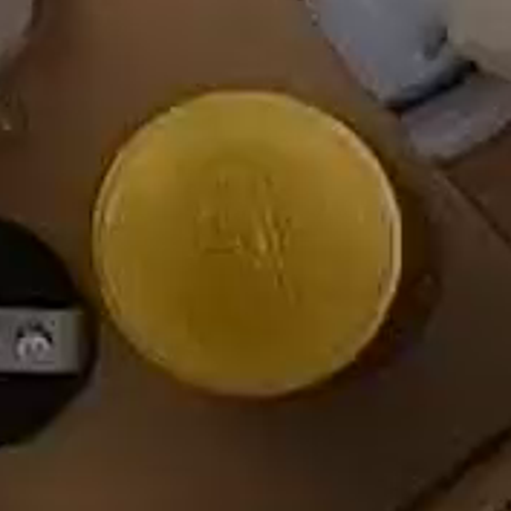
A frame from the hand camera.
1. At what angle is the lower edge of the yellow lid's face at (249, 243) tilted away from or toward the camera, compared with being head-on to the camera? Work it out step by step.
Normal (right, down, forward): (-0.22, -0.03, -0.97)
Result: 2 degrees toward
